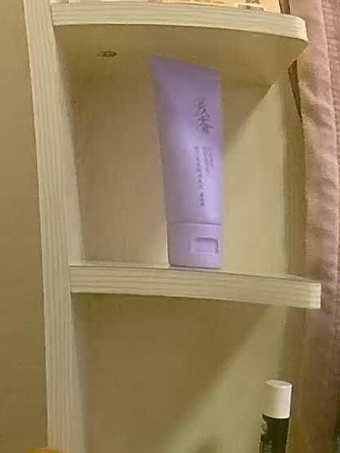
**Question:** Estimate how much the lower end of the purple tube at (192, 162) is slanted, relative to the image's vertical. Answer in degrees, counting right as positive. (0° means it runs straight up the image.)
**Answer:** 2

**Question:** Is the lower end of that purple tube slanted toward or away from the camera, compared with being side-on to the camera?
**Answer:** toward the camera

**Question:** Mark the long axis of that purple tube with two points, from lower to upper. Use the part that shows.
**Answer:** (193, 268) and (186, 58)

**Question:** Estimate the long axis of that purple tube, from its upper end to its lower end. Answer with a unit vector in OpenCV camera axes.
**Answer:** [-0.04, 0.99, -0.13]

